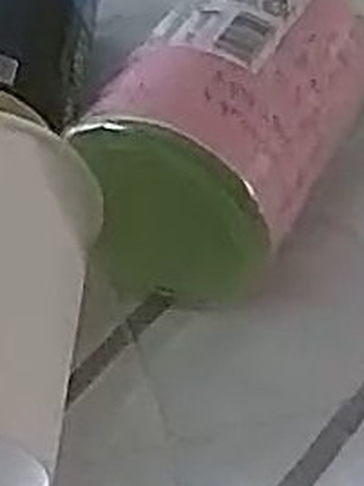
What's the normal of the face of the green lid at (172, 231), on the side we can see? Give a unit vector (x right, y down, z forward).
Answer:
(-0.32, 0.67, -0.67)
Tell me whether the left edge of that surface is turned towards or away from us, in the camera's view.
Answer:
Away.
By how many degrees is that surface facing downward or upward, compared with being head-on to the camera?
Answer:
44° down.
